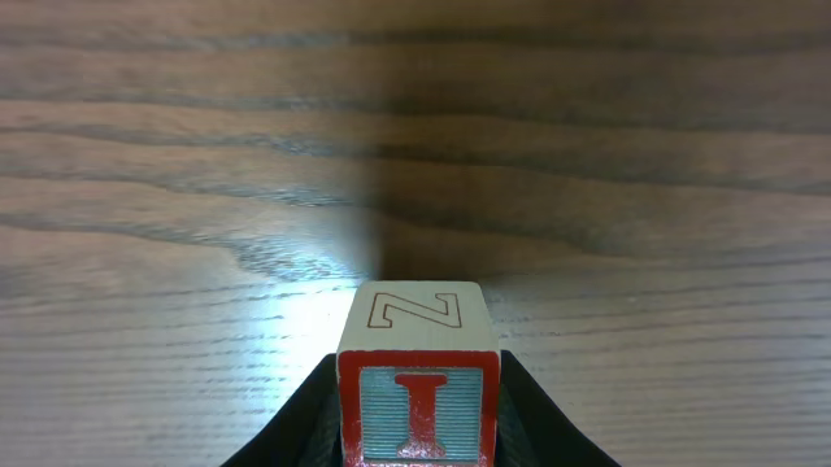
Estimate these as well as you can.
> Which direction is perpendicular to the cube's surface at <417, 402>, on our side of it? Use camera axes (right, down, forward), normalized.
x=-0.01, y=0.28, z=-0.96
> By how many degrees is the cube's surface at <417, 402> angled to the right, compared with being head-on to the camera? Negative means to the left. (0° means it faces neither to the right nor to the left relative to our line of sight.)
-1
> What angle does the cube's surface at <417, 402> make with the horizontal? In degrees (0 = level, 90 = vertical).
2 deg
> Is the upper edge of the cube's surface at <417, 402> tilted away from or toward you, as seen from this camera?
toward me
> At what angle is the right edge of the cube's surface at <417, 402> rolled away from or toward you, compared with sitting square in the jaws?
1 deg toward me
